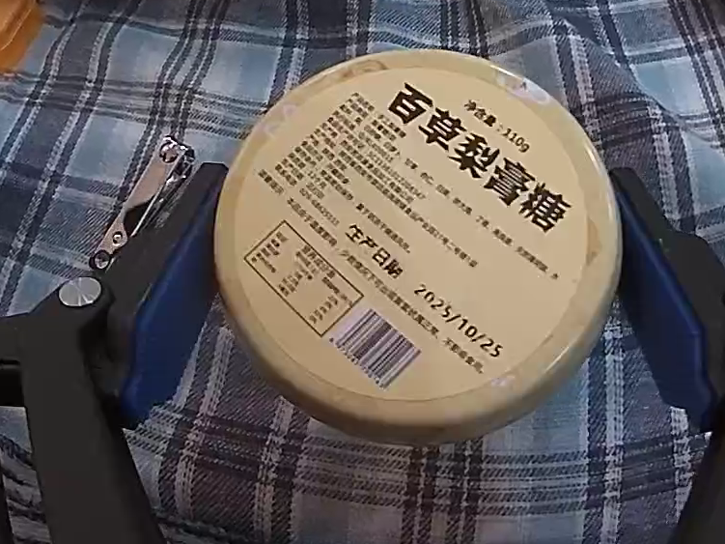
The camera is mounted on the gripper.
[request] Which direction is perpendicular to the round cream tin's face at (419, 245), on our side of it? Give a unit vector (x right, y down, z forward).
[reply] [-0.17, -0.25, -0.95]
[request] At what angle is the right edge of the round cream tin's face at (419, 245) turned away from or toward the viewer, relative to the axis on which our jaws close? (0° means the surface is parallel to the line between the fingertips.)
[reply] 6° toward the viewer
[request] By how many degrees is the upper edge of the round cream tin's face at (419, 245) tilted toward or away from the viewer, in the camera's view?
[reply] 17° away from the viewer
